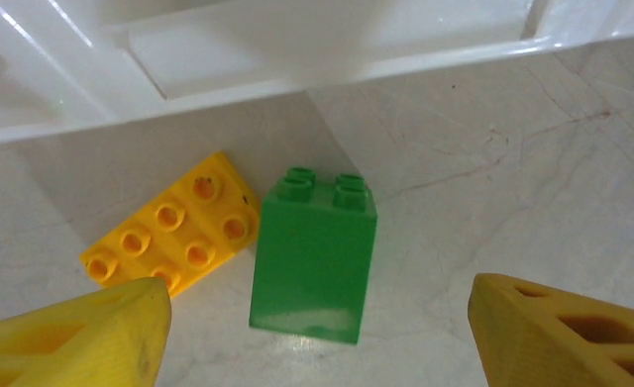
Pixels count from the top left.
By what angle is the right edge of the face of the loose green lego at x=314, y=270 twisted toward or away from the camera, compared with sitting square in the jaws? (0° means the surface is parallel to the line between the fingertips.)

5° toward the camera

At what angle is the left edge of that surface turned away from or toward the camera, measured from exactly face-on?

6° away from the camera

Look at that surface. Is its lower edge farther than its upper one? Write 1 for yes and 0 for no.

1

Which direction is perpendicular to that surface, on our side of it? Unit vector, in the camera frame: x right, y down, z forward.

(-0.08, 0.25, -0.96)

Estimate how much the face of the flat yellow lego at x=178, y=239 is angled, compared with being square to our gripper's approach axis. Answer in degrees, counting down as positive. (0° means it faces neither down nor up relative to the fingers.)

-21

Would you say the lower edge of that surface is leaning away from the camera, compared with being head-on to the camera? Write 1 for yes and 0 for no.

1

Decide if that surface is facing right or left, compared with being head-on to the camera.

left

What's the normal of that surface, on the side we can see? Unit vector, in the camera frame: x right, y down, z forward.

(-0.11, 0.20, -0.97)

